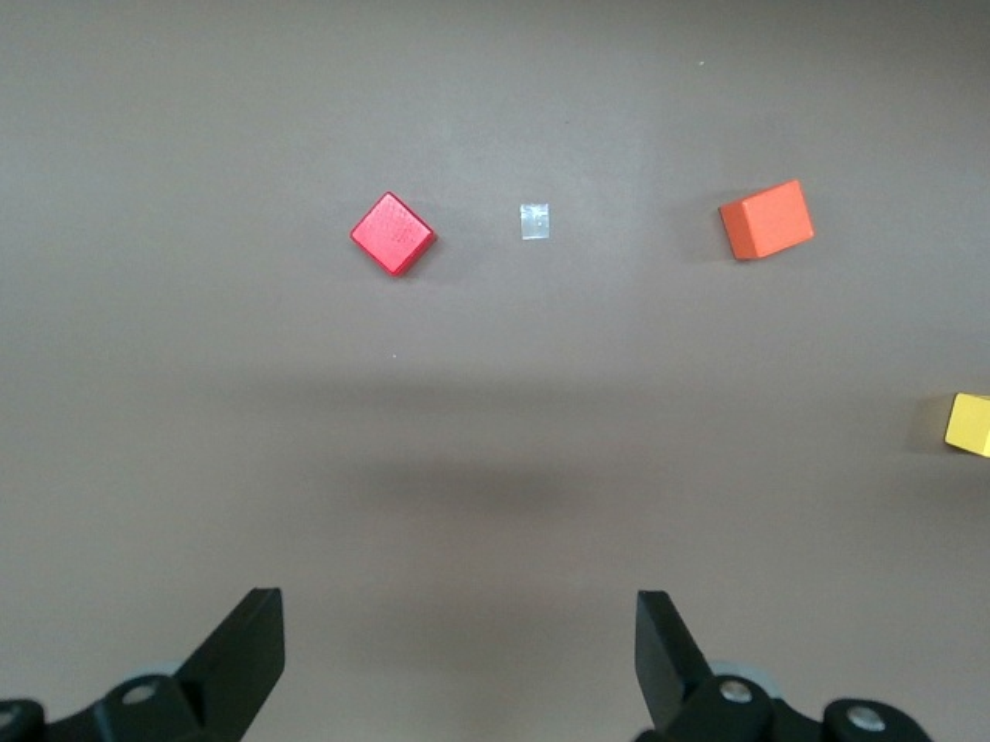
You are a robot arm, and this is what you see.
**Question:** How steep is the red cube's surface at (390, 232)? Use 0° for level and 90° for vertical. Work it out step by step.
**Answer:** Normal (right, down, forward): (0.04, 0.19, -0.98)
Up: (0.02, 0.15, -0.99)
Result: 2°

